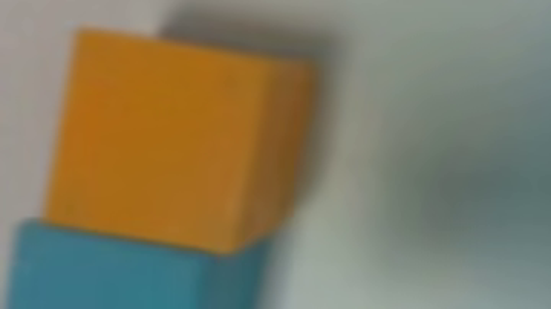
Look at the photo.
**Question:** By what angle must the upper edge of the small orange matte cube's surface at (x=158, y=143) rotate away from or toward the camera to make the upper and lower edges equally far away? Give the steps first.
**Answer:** Normal (right, down, forward): (-0.23, 0.01, -0.97)
Result: 0 degrees

